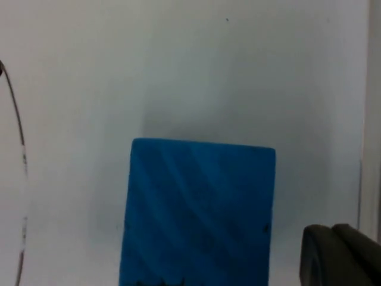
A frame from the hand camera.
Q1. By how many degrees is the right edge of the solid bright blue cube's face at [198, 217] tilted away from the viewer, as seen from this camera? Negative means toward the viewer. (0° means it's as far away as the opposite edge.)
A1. 3

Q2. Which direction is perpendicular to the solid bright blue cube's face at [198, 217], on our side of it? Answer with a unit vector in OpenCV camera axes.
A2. x=0.02, y=-0.13, z=-0.99

